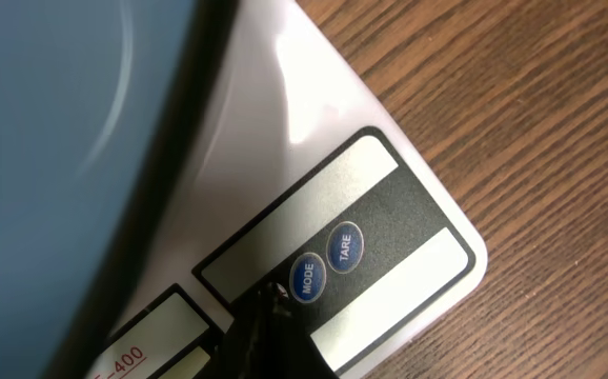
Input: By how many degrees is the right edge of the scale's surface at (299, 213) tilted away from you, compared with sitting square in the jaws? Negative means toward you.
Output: 2
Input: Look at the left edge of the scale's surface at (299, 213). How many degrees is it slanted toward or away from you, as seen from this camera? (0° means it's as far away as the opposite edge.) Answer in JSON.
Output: {"direction": "toward", "degrees": 7}
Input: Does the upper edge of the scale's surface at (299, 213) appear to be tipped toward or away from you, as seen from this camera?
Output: toward
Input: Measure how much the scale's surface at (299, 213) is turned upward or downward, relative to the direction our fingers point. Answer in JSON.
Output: {"direction": "up", "degrees": 19}
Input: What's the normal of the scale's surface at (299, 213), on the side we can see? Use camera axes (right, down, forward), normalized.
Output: x=0.13, y=0.12, z=-0.98
